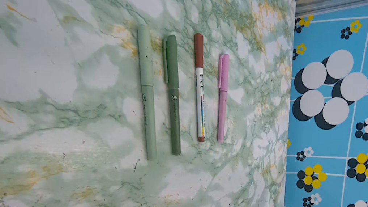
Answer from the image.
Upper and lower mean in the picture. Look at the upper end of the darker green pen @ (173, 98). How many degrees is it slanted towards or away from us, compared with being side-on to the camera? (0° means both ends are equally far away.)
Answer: Away by 3 degrees
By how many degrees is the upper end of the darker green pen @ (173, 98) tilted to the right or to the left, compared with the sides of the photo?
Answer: Left by 4 degrees
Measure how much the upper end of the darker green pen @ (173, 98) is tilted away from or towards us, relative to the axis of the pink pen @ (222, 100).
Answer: Towards by 5 degrees
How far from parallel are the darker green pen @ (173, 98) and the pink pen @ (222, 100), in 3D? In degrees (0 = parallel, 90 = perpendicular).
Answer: 7 degrees
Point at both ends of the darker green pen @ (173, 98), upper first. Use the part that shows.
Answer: (169, 34) and (177, 155)
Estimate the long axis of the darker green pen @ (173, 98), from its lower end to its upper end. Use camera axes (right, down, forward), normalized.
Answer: (-0.02, -1.00, 0.04)
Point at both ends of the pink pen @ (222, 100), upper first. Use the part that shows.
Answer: (224, 53) and (221, 142)
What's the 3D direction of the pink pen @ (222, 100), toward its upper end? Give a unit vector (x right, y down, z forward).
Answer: (0.05, -0.99, 0.13)
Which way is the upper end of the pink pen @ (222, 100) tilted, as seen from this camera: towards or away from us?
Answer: Away
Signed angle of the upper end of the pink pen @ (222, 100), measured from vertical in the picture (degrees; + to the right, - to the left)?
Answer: 2
